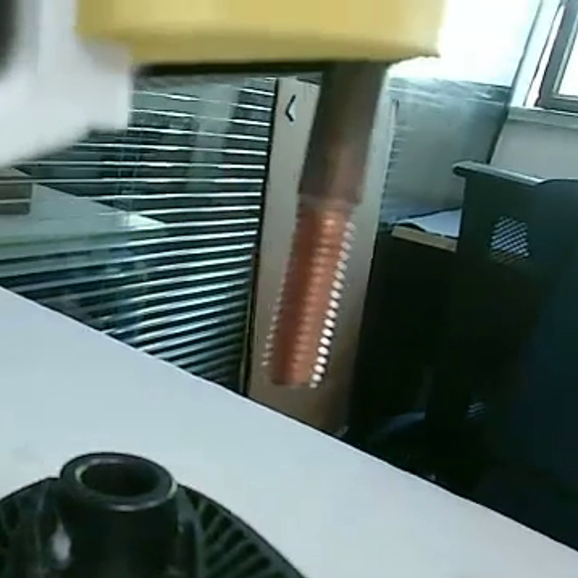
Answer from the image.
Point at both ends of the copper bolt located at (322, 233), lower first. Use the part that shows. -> (289, 386) and (359, 62)
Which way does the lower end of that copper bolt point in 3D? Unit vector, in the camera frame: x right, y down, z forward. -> (-0.19, 0.98, 0.04)
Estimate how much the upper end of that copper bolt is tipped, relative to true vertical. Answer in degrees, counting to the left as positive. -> 1
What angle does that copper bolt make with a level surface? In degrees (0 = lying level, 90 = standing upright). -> 78 degrees
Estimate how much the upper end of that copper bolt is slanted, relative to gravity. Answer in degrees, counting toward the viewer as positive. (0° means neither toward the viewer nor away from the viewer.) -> -12
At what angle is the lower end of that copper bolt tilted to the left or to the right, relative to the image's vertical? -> left by 12 degrees
